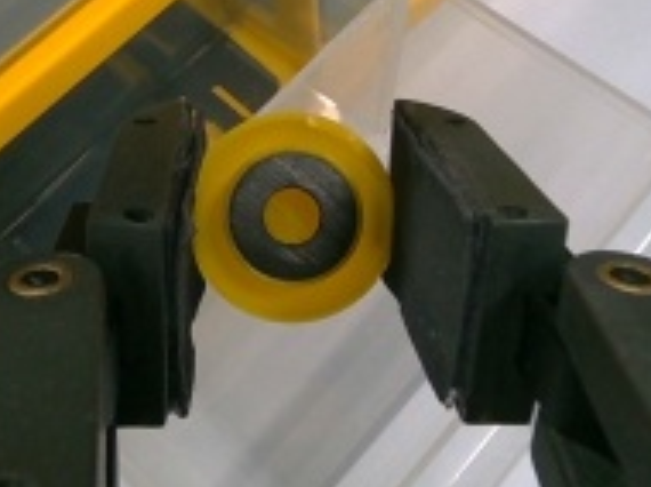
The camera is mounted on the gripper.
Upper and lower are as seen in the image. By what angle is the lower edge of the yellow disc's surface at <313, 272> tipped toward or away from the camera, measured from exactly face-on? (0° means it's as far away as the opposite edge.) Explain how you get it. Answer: Normal (right, down, forward): (0.04, 0.07, -1.00)
Result: 6 degrees away from the camera
